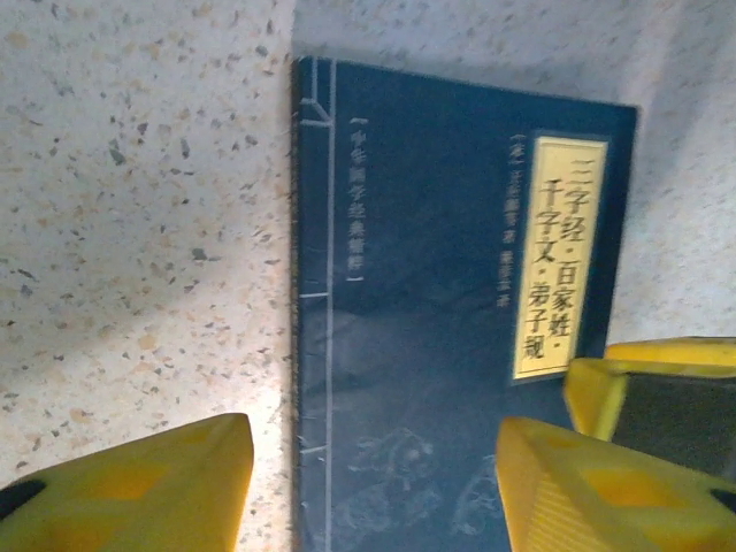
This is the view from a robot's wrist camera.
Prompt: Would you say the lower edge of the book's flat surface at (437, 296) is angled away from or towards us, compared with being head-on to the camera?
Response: Away from us.

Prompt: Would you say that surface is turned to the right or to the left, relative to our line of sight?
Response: To the right.

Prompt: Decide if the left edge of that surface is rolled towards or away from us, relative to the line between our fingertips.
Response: Towards us.

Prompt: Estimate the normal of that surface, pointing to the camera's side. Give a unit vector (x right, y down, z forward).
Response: x=0.42, y=0.16, z=-0.89

